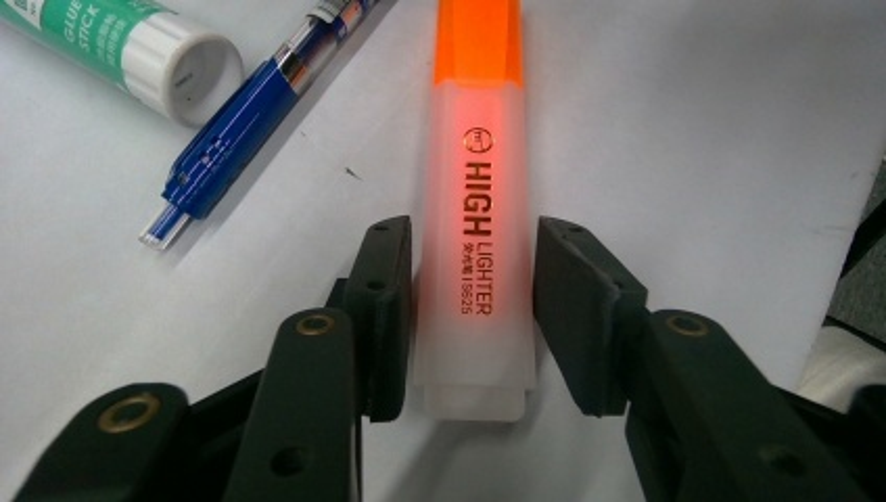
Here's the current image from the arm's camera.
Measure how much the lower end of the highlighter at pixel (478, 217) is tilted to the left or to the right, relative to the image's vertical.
3 degrees left.

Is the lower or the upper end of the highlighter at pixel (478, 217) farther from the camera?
Upper.

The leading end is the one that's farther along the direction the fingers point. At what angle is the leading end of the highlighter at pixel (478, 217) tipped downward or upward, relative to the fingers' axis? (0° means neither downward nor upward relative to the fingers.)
56 degrees up.

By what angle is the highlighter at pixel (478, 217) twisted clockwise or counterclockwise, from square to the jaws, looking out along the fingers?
4 degrees CW.

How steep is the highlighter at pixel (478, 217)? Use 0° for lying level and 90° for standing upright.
4 degrees.

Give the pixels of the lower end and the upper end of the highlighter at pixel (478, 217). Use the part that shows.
(468, 420) and (488, 0)

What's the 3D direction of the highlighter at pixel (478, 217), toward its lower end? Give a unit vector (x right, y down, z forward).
(-0.06, 0.96, -0.27)

